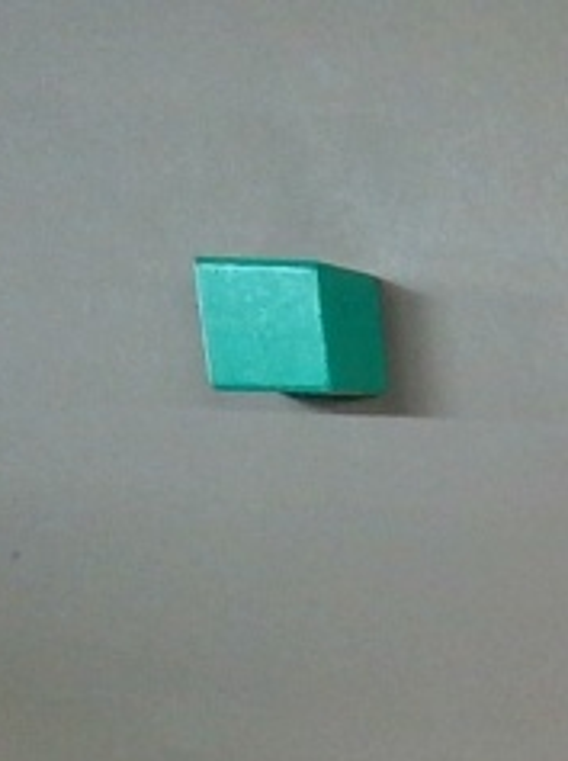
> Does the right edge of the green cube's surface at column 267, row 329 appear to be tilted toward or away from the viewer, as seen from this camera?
toward
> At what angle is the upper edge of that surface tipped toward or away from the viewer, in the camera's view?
away by 3°
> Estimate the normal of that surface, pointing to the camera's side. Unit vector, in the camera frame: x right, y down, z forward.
x=-0.46, y=-0.01, z=-0.89
